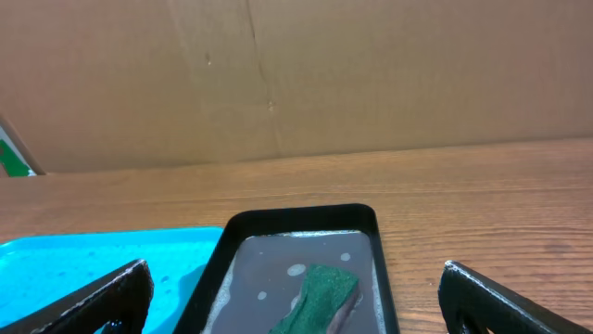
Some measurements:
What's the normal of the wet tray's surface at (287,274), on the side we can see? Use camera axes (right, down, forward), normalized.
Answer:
x=-0.15, y=-0.89, z=-0.42
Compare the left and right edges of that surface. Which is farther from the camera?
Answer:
The left edge
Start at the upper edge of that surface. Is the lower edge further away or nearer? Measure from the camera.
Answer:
Nearer
